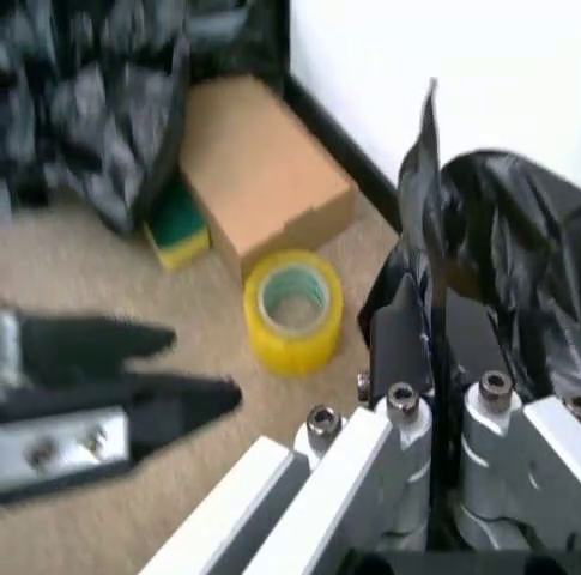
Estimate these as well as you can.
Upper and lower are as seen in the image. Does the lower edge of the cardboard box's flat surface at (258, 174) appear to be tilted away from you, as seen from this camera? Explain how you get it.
Normal (right, down, forward): [0.02, -0.64, -0.77]
Result: Nope.

